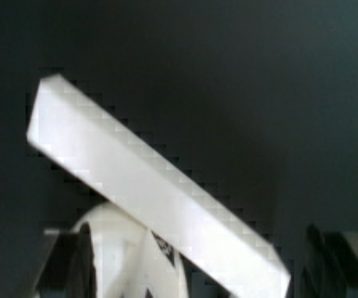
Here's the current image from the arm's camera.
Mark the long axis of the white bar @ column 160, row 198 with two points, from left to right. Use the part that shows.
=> column 34, row 103 and column 285, row 293
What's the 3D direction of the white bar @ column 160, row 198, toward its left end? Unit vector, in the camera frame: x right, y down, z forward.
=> [-0.89, -0.40, -0.22]
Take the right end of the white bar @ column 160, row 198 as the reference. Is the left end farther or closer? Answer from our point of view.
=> Closer
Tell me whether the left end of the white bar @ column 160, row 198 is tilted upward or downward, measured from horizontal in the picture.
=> Up
